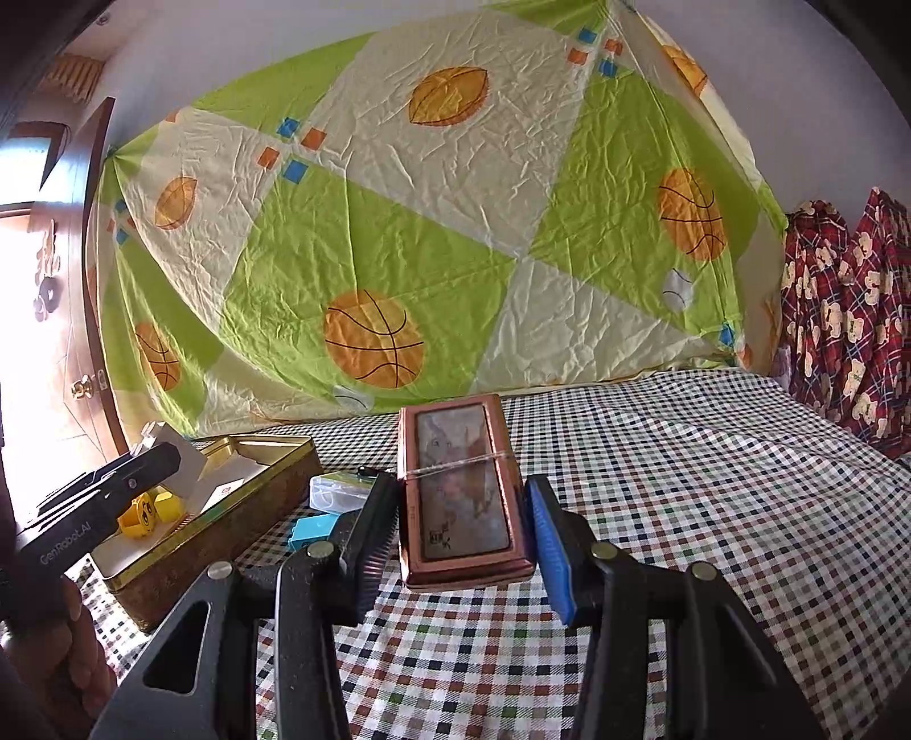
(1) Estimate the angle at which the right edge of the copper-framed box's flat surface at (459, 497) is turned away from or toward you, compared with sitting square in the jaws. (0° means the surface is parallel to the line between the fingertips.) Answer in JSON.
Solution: {"direction": "toward", "degrees": 8}
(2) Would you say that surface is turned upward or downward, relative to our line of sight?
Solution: Up.
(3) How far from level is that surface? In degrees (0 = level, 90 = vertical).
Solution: 32 deg.
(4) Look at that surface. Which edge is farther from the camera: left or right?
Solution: The left edge.
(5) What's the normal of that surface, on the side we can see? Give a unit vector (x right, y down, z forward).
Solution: (-0.14, -0.71, -0.69)
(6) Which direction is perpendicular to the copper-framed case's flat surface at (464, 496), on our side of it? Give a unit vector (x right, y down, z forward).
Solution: (-0.14, -0.71, -0.69)
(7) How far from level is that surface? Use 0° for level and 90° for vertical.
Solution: 32 deg.
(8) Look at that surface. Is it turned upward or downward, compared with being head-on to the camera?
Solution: Up.
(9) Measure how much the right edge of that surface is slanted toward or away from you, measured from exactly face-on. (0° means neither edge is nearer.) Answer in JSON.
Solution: {"direction": "toward", "degrees": 8}
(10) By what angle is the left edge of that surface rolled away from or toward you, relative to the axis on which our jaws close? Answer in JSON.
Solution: {"direction": "away", "degrees": 8}
